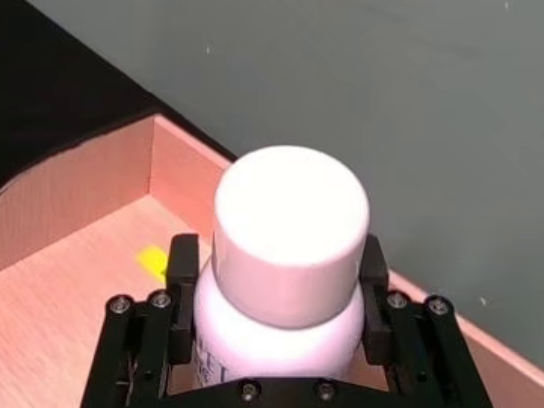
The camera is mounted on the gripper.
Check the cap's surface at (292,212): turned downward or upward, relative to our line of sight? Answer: Up
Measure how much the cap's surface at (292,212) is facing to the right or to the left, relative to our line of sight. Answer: 5 degrees right
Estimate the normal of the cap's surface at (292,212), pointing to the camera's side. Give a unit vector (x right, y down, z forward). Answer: x=0.05, y=-0.67, z=-0.74
